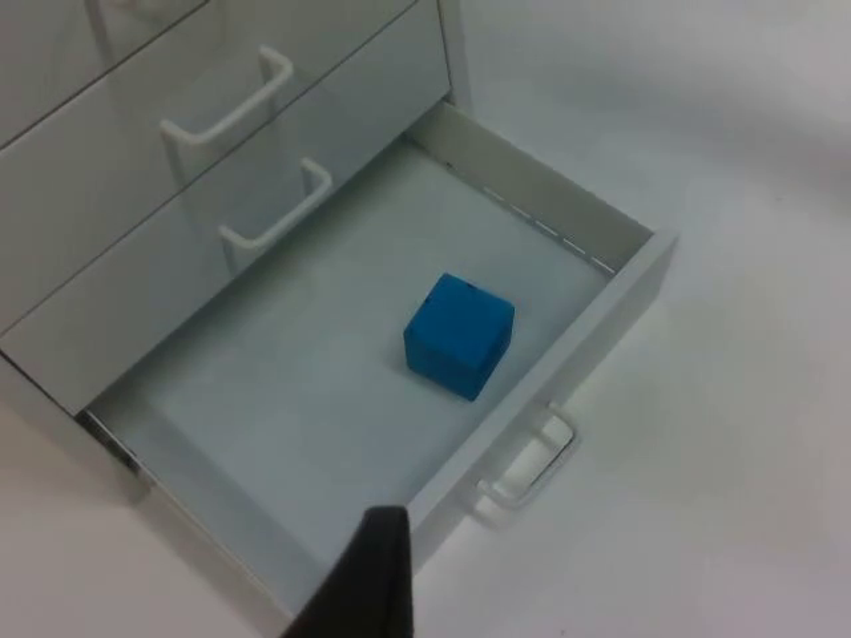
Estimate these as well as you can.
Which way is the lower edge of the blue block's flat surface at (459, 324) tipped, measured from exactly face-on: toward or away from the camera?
toward
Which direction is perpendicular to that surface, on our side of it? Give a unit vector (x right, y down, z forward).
[-0.09, -0.50, -0.86]
